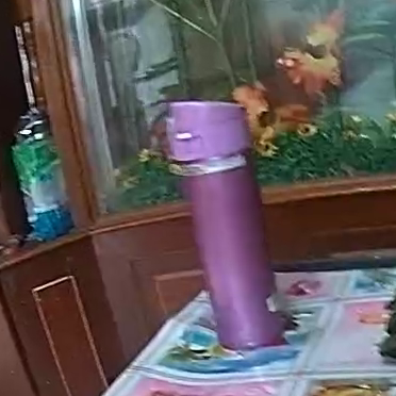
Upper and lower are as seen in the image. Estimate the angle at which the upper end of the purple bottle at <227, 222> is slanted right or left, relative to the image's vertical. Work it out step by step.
Ends: upper <203, 94>; lower <255, 351>
Result: left by 11°
